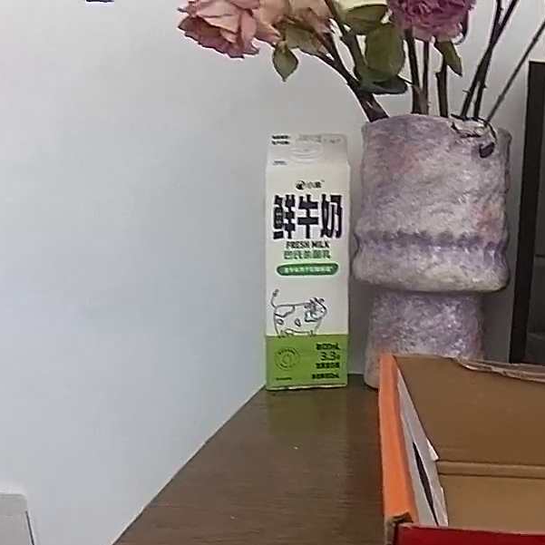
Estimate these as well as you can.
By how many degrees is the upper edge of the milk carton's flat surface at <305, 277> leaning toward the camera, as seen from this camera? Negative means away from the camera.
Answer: 3
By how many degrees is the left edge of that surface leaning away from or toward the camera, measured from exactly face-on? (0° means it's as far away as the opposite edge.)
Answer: Toward by 3°.
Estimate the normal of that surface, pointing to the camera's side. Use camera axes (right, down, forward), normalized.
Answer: [0.01, 0.04, -1.00]
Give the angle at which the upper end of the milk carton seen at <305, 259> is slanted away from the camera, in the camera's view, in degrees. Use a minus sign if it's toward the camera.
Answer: -1
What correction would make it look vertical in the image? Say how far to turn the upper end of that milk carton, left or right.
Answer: 0°.
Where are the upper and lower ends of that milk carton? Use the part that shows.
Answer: <307, 133> and <305, 387>
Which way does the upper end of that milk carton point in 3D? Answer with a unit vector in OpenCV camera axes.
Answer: [-0.02, -1.00, -0.04]
